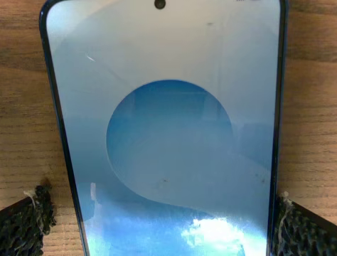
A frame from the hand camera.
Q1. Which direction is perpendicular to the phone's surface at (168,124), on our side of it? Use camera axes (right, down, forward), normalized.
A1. (0.04, 0.23, -0.97)

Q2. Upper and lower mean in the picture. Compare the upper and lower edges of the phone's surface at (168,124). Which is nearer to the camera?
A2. upper

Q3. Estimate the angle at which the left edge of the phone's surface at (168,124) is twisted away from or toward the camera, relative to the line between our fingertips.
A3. 0°

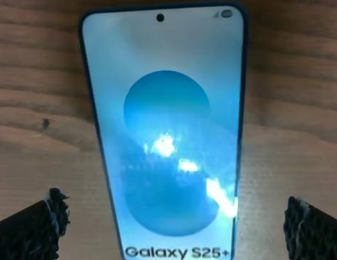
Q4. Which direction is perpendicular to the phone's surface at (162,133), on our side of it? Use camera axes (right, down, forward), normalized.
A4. (-0.07, 0.39, -0.92)

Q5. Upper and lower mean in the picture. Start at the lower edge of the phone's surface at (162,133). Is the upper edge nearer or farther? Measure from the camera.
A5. nearer

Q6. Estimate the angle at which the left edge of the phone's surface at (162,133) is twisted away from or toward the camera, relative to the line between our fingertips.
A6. away by 2°

